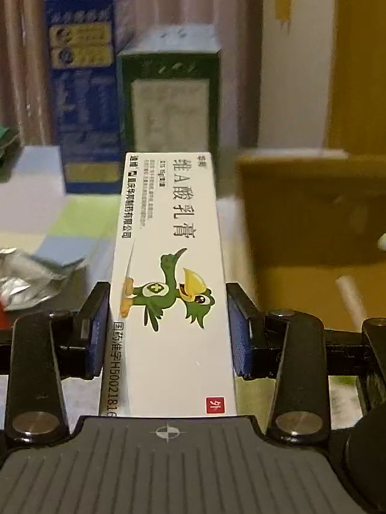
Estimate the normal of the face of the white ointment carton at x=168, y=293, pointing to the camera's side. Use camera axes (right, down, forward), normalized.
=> [-0.01, -0.64, -0.77]
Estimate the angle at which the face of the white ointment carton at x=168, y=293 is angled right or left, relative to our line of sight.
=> 4° left
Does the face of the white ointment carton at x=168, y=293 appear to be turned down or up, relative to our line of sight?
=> Up
